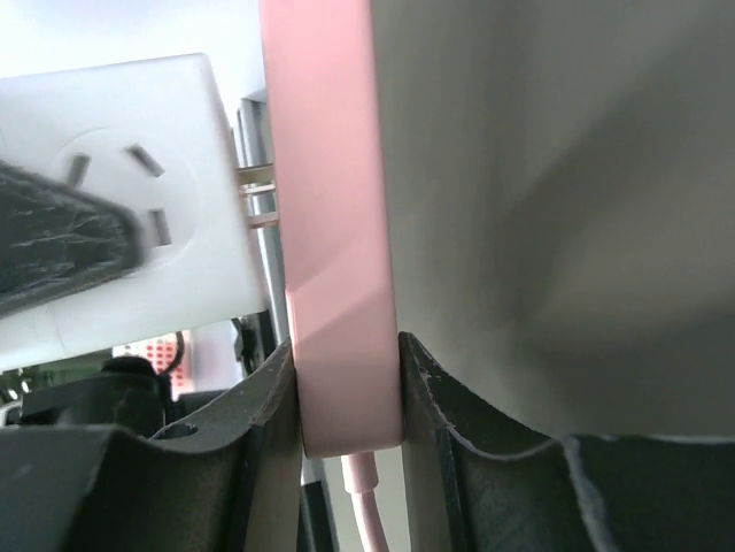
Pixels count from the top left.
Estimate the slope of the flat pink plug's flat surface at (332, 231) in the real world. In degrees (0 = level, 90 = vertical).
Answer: 68 degrees.
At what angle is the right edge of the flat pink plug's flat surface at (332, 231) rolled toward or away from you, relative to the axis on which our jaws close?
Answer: 5 degrees away.
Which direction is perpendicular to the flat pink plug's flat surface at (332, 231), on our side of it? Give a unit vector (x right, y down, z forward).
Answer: x=0.11, y=0.05, z=-0.99
